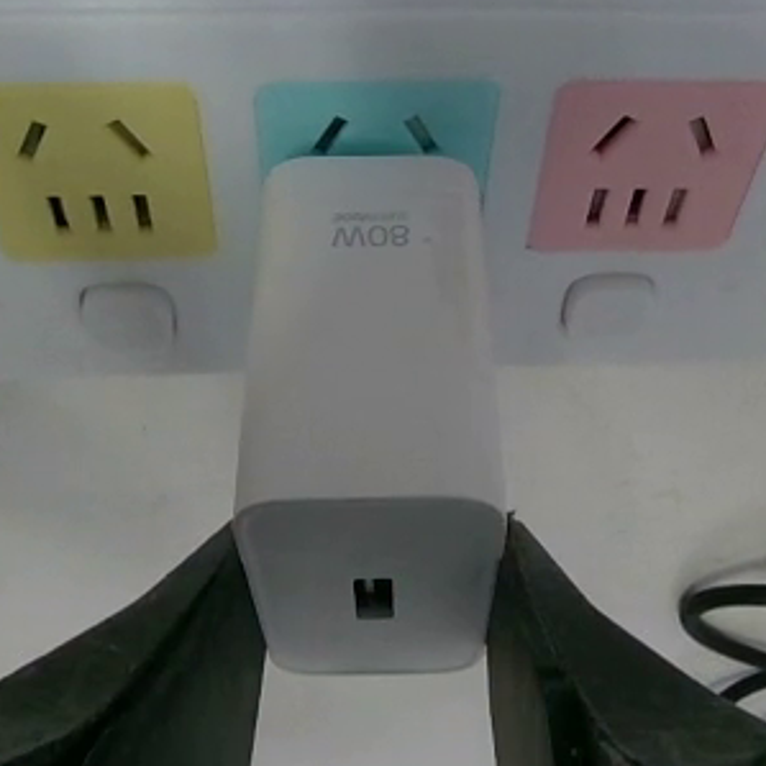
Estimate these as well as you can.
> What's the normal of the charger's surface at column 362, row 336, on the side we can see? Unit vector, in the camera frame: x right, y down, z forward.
x=-0.03, y=-0.61, z=-0.79
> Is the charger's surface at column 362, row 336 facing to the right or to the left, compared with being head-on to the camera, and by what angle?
left by 3°
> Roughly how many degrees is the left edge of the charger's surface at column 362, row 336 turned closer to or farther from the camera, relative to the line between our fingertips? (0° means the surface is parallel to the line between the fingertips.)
0°
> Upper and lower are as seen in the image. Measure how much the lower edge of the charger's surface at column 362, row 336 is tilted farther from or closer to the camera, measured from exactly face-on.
closer by 40°
